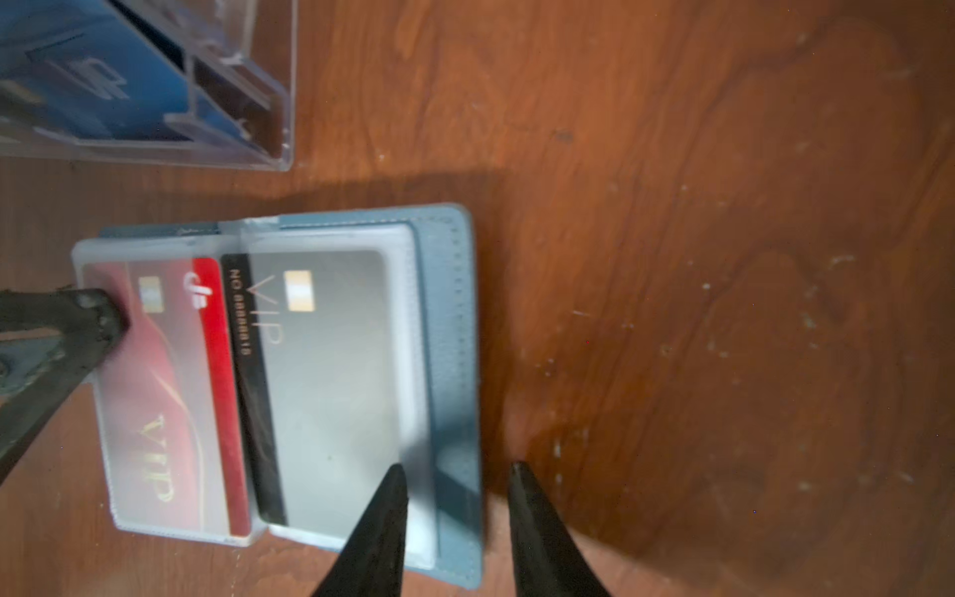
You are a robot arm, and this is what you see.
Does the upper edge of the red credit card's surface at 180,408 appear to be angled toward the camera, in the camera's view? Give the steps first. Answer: Normal (right, down, forward): x=-0.15, y=0.14, z=-0.98
Result: Yep.
